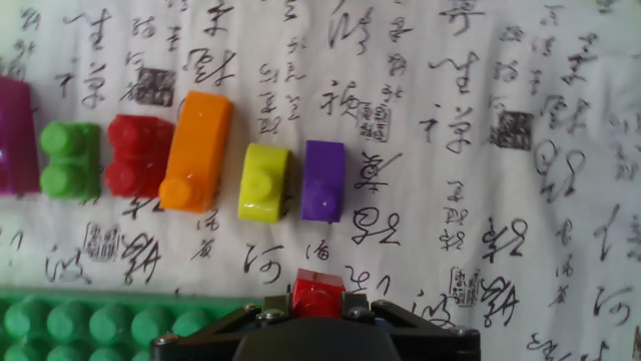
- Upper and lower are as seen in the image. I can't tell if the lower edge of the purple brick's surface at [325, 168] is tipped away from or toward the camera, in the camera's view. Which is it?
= Toward the camera.
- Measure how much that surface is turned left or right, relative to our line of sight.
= 2 degrees right.
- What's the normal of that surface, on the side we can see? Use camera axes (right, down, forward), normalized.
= (0.02, -0.49, -0.87)
